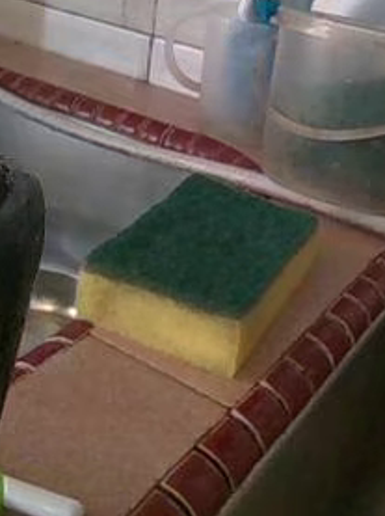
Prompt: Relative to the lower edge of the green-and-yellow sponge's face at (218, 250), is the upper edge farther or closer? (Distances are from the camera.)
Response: farther

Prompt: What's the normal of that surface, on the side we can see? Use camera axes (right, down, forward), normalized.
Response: [0.10, -0.84, -0.53]

